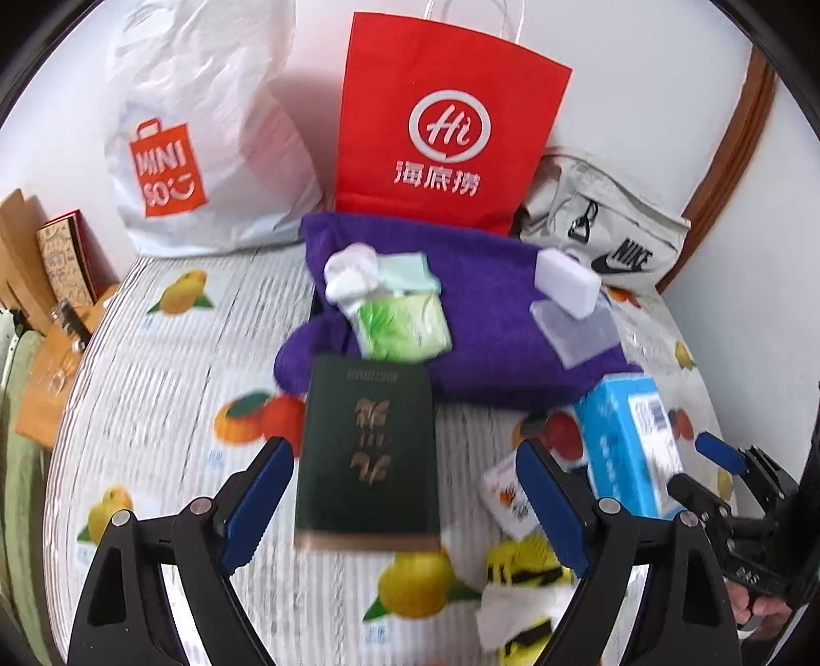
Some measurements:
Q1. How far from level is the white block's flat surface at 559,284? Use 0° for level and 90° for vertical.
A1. 85 degrees

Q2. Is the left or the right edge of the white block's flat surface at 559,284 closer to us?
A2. right

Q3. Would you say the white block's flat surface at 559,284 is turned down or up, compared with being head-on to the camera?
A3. down

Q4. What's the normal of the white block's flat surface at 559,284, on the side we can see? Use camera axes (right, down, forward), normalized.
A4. x=-0.87, y=0.33, z=-0.37

